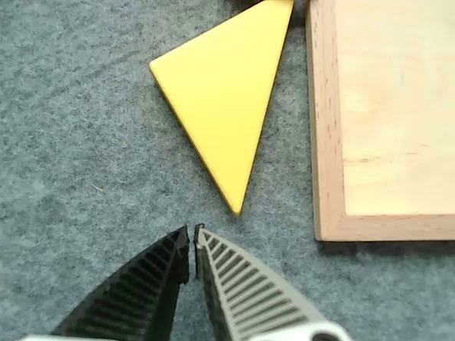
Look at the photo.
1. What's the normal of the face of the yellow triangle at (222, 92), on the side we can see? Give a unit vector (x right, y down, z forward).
x=0.08, y=-0.15, z=-0.99
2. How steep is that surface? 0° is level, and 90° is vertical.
4 deg
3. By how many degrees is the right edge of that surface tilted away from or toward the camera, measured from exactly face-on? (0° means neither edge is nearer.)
Away by 4 deg
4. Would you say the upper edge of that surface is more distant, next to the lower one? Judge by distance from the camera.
Yes
